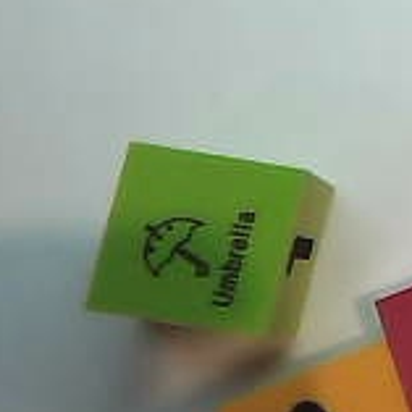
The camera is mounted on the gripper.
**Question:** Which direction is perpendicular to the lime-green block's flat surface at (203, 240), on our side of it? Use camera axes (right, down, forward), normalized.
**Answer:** [-0.25, -0.10, -0.96]

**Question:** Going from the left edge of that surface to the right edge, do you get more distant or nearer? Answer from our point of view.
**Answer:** nearer

